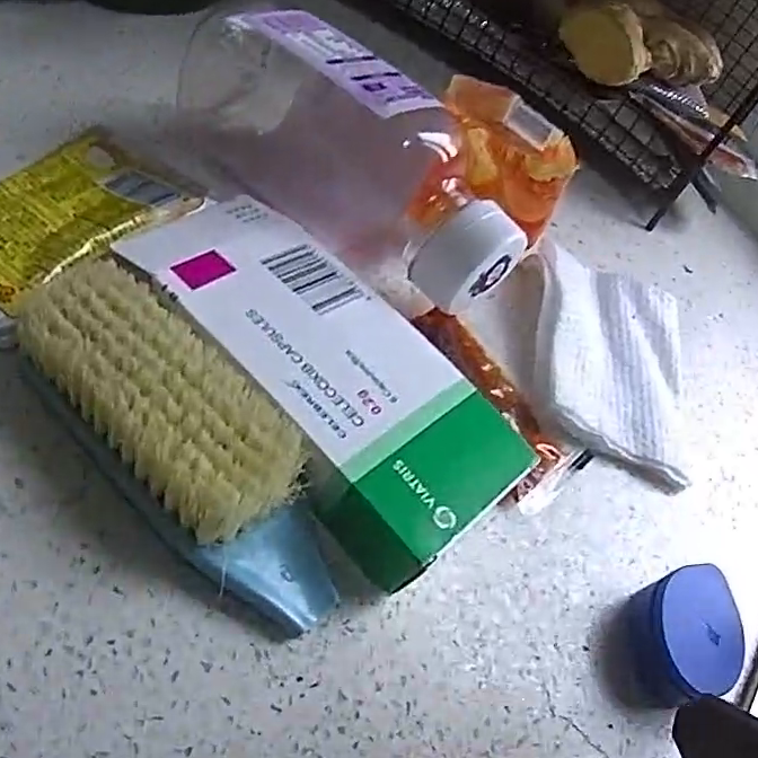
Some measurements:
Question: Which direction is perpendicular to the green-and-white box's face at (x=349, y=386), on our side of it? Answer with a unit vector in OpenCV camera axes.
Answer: (0.36, -0.58, -0.73)

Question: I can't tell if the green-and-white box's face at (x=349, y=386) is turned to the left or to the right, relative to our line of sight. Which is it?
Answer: to the right

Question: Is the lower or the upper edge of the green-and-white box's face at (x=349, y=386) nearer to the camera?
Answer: the lower edge

